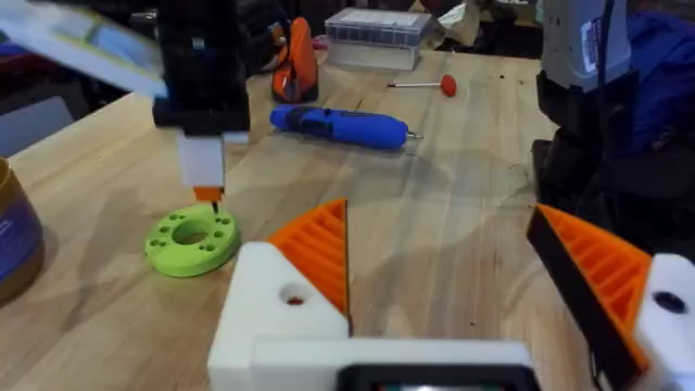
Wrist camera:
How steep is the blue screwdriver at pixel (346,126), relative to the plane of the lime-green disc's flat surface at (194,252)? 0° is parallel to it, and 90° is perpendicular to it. 2 degrees
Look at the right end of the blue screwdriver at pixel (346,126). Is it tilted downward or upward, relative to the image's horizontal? down
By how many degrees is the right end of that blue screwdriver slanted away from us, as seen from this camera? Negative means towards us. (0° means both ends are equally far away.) -21
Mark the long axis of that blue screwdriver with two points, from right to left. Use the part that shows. (421,138) and (270,114)
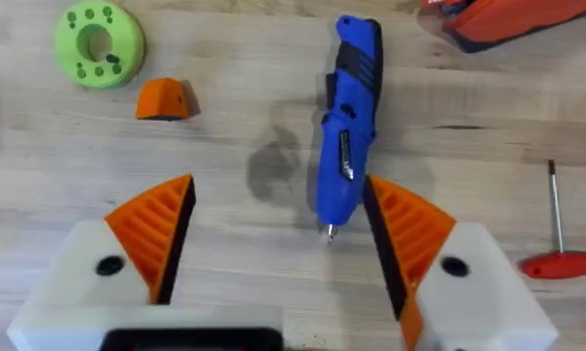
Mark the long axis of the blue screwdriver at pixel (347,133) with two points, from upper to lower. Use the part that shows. (366,17) and (330,241)
